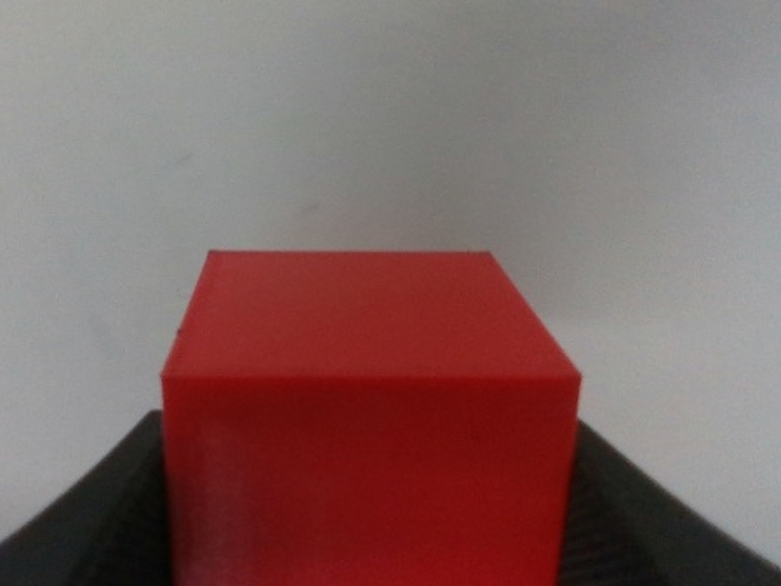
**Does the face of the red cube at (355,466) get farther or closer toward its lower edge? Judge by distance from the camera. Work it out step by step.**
Normal (right, down, forward): (0.14, 0.25, -0.96)
Result: Farther.

